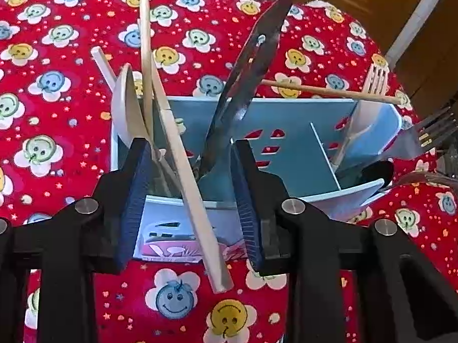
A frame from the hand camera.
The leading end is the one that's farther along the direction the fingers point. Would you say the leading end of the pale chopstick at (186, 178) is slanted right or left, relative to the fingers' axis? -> Left.
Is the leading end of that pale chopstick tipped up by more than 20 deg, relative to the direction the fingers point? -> Yes.
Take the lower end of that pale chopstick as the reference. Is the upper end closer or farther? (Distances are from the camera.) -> Farther.
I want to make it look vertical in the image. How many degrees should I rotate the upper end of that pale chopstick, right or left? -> Turn it 18 deg right.
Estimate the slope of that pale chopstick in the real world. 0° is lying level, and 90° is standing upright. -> 5 deg.
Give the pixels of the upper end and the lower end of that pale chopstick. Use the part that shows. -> (150, 63) and (226, 291)
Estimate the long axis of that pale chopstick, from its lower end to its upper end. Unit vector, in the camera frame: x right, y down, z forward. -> (-0.35, -0.85, 0.40)
